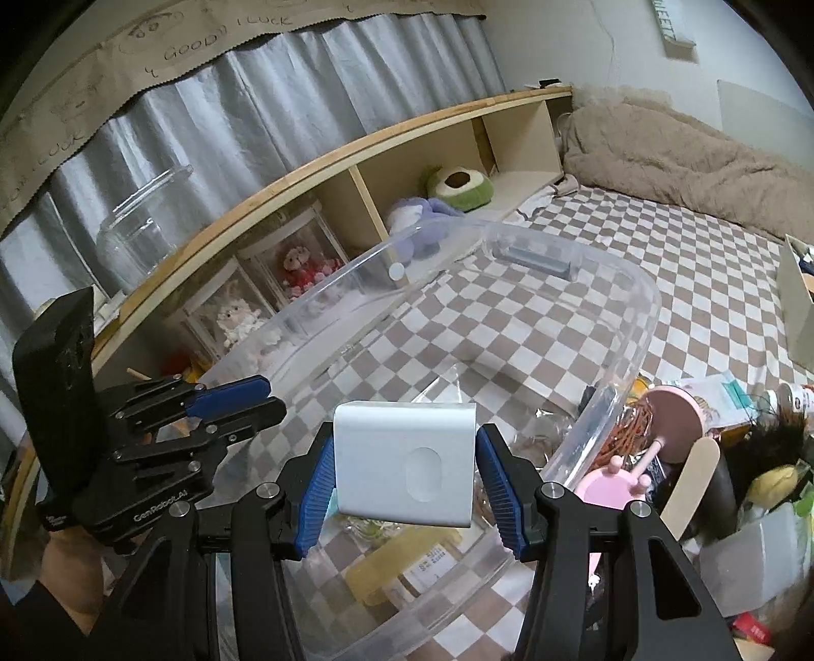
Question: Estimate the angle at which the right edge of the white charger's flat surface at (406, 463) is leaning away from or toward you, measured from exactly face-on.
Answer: Toward by 7°

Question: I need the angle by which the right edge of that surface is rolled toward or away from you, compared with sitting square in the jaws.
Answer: Toward by 6°

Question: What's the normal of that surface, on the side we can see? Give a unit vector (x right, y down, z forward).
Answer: x=-0.12, y=-0.24, z=-0.96

